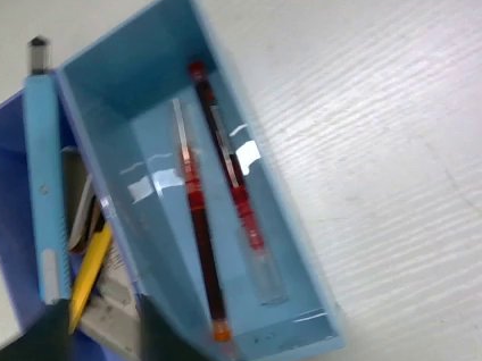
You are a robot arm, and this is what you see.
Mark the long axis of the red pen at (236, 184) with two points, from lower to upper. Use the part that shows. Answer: (276, 303) and (194, 62)
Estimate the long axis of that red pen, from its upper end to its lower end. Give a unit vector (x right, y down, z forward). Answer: (0.33, 0.94, -0.14)
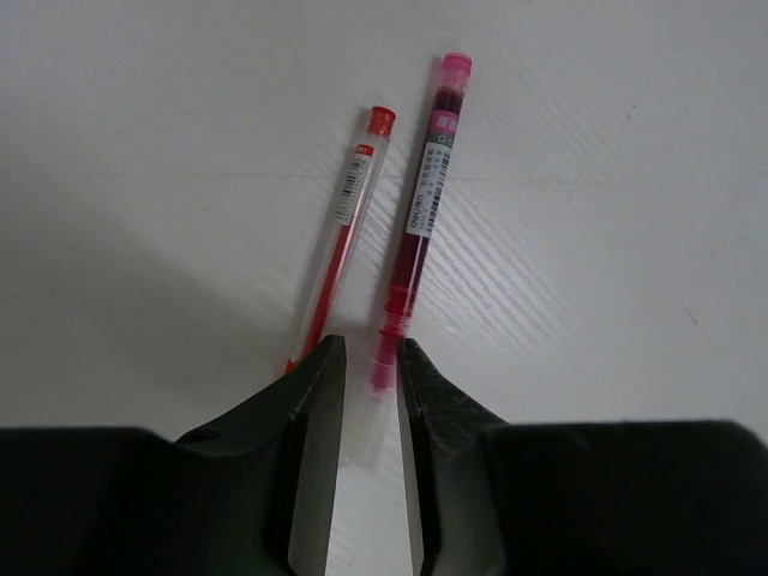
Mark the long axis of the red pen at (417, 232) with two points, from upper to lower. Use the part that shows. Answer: (460, 54) and (377, 394)
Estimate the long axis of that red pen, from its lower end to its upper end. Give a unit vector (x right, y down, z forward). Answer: (0.23, -0.97, -0.09)
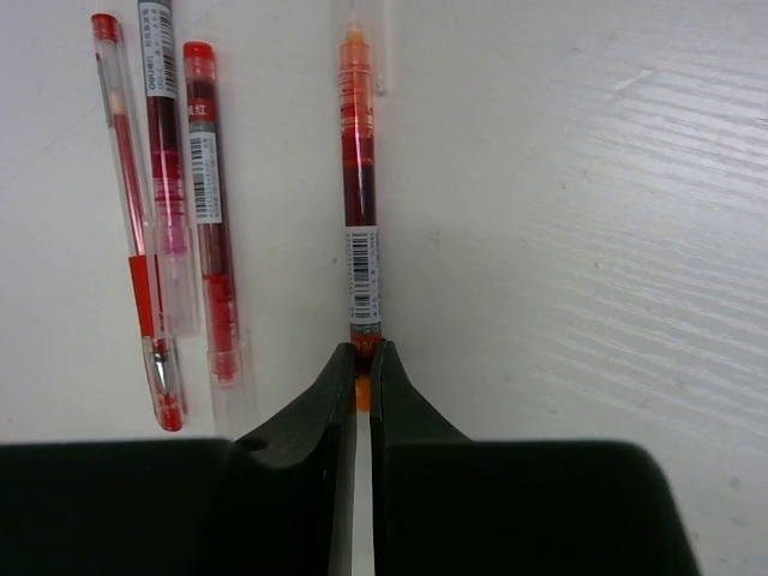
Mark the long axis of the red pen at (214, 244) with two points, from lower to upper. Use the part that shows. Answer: (232, 429) and (196, 42)
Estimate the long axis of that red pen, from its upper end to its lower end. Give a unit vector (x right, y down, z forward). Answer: (0.03, 0.99, 0.16)
